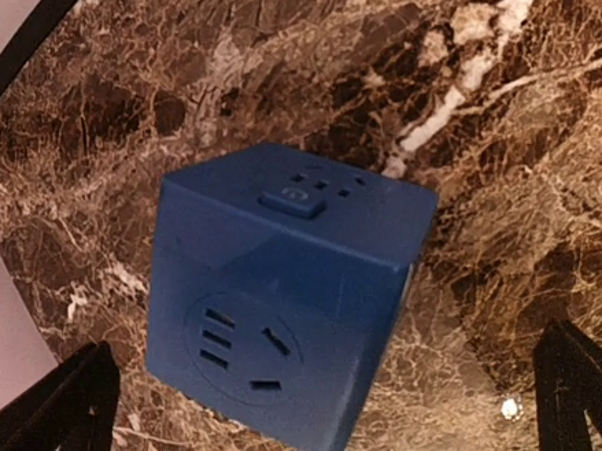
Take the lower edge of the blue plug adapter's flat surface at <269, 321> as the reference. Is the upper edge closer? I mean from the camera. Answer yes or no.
yes
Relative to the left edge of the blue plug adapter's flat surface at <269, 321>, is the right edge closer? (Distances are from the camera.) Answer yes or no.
yes
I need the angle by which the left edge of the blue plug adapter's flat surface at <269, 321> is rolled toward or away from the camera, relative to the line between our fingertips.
away by 21 degrees
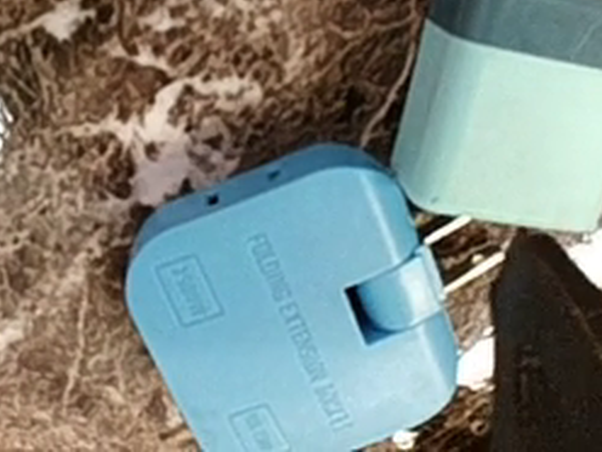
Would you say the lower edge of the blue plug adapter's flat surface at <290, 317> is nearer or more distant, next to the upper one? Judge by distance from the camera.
more distant
